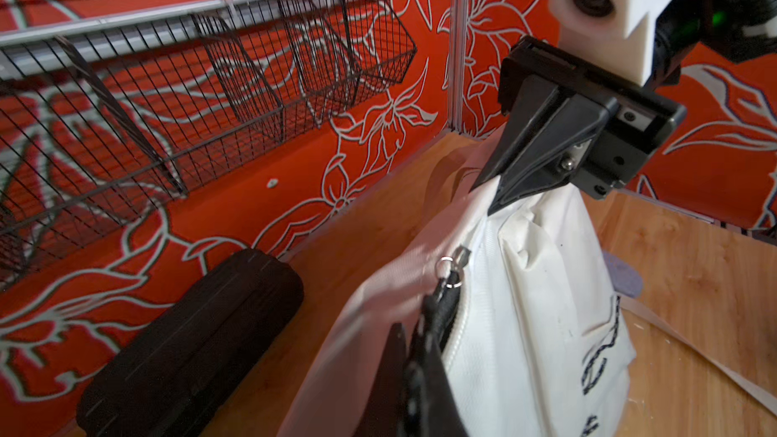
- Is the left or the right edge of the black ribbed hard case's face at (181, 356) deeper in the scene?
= the left edge
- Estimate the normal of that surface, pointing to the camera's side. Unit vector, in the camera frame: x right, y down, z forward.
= x=-0.10, y=-0.70, z=-0.71
